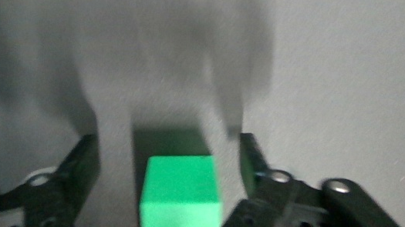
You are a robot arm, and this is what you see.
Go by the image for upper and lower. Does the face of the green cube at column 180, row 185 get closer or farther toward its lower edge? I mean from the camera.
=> Closer.
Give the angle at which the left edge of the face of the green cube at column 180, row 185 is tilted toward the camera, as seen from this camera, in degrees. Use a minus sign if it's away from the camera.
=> 0
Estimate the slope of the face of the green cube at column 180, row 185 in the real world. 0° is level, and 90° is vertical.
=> 86°.
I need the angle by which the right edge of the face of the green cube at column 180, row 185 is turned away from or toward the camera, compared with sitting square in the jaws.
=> 2° away.
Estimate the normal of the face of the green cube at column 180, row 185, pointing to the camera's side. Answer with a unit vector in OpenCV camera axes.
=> (0.03, -0.91, -0.42)
